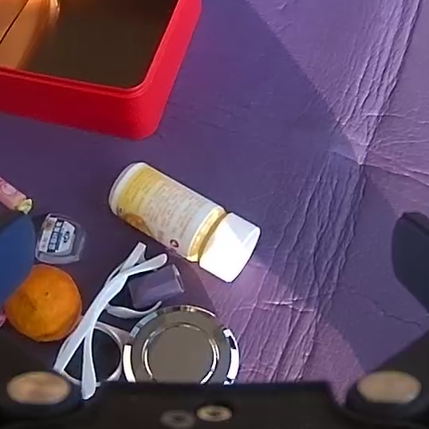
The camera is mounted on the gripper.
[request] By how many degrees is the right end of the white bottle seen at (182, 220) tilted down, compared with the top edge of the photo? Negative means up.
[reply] 32
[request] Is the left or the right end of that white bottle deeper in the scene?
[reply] the left end
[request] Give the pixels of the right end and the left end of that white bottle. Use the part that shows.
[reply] (248, 260) and (116, 179)
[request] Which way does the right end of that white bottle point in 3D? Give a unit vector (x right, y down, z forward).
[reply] (0.84, 0.51, -0.19)
